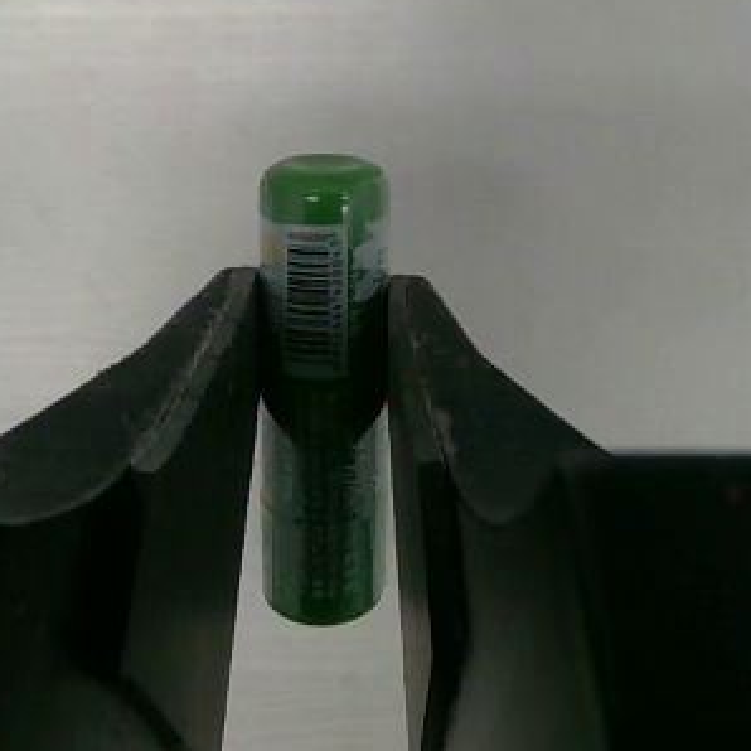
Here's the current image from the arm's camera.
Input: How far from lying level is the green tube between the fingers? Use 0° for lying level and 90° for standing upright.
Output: 5°.
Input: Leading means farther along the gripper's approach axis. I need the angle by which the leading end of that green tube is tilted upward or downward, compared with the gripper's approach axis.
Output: 52° upward.
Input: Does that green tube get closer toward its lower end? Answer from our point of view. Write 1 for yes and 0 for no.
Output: 0
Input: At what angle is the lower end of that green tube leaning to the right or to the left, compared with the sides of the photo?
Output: 0°.
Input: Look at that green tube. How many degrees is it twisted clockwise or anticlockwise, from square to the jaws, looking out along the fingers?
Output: 1° clockwise.
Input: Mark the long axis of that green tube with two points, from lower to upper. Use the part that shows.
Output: (324, 623) and (326, 155)
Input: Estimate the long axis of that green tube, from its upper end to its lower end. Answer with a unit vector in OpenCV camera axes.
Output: x=-0.02, y=0.92, z=0.39
